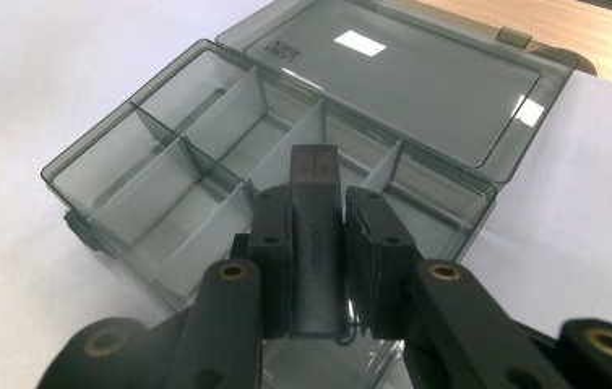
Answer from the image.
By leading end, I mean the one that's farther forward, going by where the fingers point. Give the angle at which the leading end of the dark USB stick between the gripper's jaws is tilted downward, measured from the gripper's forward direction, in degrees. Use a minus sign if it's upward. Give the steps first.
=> Ends: upper 312,145; lower 322,338
Axis, lower to upper (right, down, forward): [-0.02, -0.81, 0.59]
Fingers: [-0.06, -0.31, 0.95]
Result: -36
